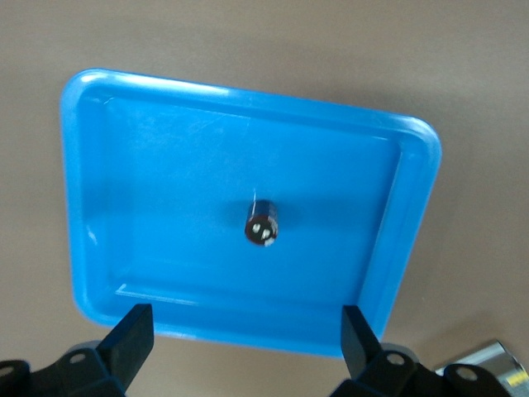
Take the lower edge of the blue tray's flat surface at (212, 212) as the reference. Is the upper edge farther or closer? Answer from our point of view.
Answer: Closer.
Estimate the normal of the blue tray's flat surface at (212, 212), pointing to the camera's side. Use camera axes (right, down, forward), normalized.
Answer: [-0.01, 0.33, -0.95]
